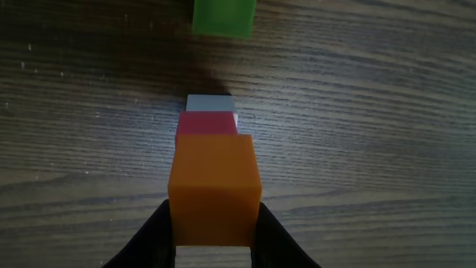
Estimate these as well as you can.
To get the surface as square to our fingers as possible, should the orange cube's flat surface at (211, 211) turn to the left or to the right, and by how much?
turn it 1 deg left
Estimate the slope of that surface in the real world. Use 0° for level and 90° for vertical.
5 deg
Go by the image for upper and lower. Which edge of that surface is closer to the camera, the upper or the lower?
upper
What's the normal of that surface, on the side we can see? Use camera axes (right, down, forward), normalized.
x=0.04, y=0.44, z=-0.90
